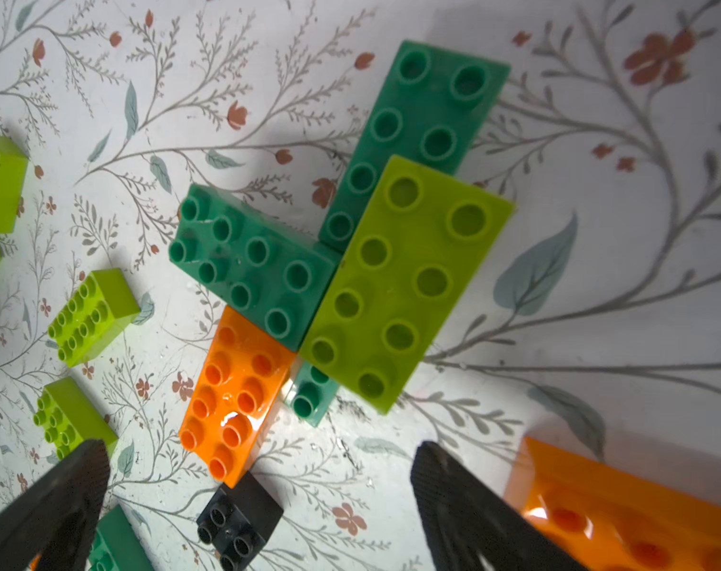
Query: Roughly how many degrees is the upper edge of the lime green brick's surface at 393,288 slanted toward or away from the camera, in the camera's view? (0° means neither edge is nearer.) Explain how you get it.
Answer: Normal (right, down, forward): x=-0.20, y=0.13, z=-0.97
Result: Toward by 8°
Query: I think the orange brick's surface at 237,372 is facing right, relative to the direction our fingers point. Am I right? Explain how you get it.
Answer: Normal (right, down, forward): x=-0.16, y=0.19, z=-0.97
Fingers: x=-0.26, y=-0.46, z=0.85
Result: Nope
